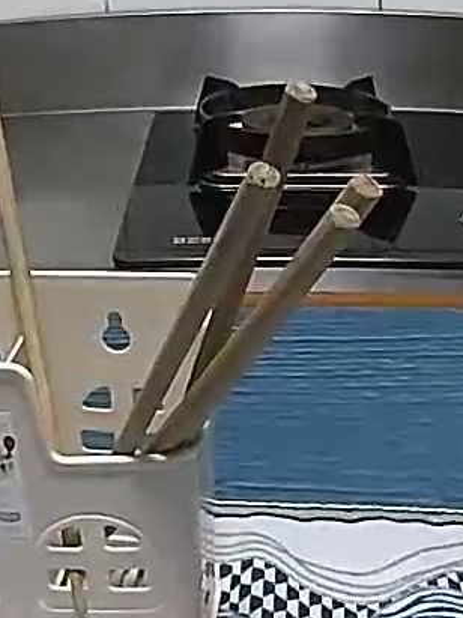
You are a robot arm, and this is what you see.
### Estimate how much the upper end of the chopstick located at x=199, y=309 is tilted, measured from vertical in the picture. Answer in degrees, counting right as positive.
30

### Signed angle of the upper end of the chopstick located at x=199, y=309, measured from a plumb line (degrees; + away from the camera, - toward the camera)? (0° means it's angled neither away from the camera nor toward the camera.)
-19

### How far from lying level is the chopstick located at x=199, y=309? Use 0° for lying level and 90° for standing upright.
61 degrees

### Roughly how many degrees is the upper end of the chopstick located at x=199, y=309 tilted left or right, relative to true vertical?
right by 24 degrees

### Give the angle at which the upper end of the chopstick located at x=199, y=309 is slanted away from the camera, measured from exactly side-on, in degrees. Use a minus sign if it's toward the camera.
-45

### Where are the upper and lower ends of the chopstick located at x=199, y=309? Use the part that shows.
x=279, y=168 and x=119, y=451

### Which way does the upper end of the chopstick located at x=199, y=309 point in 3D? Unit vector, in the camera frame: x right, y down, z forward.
[0.38, -0.63, -0.67]

